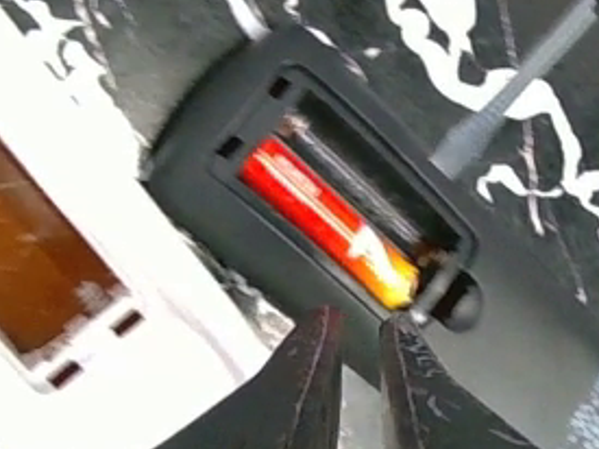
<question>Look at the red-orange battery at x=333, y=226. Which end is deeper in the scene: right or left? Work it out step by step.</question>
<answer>Ends: right x=413, y=298; left x=252, y=152
Axis, left to right (right, down, forward): x=0.71, y=0.63, z=0.31
Result: the right end</answer>
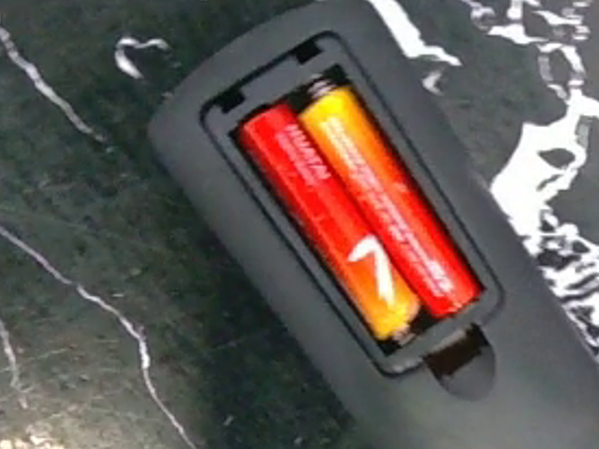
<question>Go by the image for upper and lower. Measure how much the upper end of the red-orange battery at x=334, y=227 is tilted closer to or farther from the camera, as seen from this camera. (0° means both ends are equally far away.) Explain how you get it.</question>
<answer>Ends: upper x=254, y=116; lower x=408, y=330
Axis, lower to upper (right, down, forward): x=-0.58, y=-0.82, z=0.00
Result: 2 degrees closer to the camera</answer>
